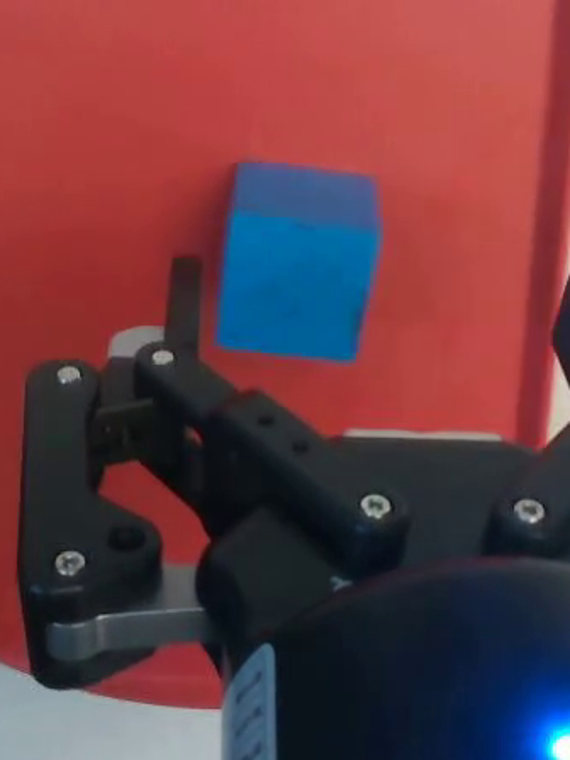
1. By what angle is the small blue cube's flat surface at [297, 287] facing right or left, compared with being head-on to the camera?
Left by 2°
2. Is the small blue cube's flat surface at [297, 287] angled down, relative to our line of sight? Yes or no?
Yes
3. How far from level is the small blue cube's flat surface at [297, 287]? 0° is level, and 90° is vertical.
2°
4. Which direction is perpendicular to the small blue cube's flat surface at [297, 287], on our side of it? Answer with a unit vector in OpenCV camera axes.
[-0.04, 0.55, -0.84]
